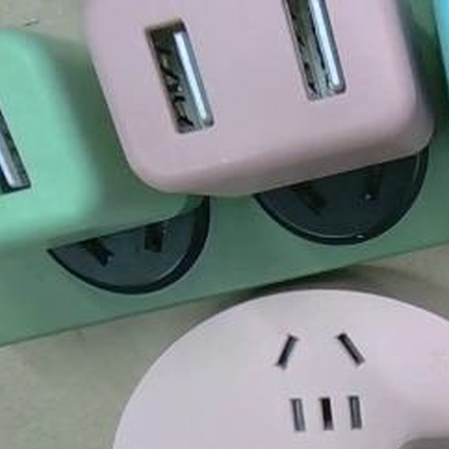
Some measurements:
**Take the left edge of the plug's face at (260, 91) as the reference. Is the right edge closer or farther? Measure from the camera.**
Closer.

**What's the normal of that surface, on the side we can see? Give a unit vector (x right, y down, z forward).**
(-0.29, 0.06, -0.95)

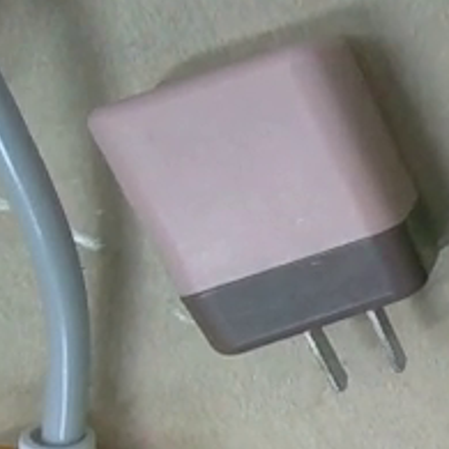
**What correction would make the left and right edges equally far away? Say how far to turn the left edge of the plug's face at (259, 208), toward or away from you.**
Turn it 17 degrees toward me.

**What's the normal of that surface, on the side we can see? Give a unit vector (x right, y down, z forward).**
(-0.31, 0.24, -0.92)

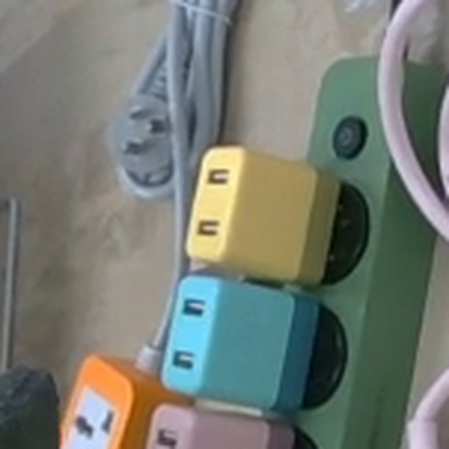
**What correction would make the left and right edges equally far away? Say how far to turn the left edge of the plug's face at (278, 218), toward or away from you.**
Turn it 34 degrees away from me.

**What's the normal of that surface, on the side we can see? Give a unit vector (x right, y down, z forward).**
(0.53, 0.02, -0.85)

